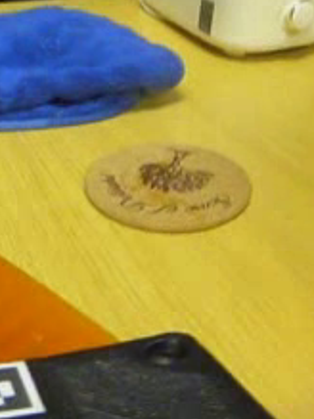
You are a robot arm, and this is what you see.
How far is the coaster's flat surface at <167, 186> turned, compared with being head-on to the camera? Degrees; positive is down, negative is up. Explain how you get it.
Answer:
Normal (right, down, forward): x=0.15, y=-0.80, z=-0.59
Result: -56
